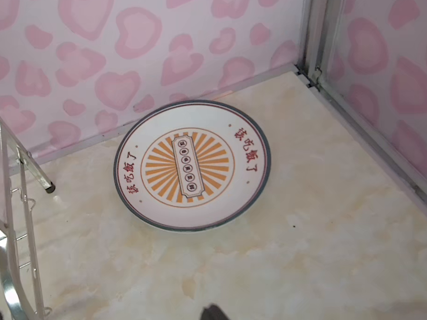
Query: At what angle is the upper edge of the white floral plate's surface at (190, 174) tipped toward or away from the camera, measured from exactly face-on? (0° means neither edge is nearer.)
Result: away by 33°
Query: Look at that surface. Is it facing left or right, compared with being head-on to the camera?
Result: left
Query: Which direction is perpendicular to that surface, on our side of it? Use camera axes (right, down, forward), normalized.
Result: (-0.07, -0.58, -0.81)
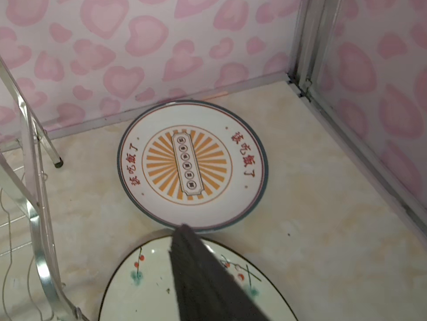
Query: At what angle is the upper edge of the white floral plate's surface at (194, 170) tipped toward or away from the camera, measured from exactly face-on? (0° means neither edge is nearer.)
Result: away by 31°
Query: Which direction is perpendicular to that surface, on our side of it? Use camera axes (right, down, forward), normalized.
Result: (0.02, -0.53, -0.85)
